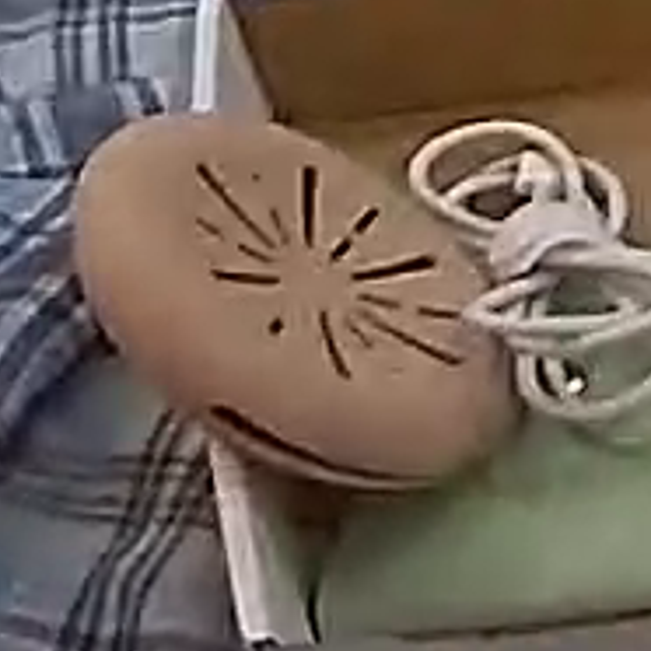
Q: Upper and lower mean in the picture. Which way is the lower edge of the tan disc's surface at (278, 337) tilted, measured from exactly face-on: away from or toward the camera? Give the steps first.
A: Normal (right, down, forward): [0.54, -0.61, -0.57]
Result: toward
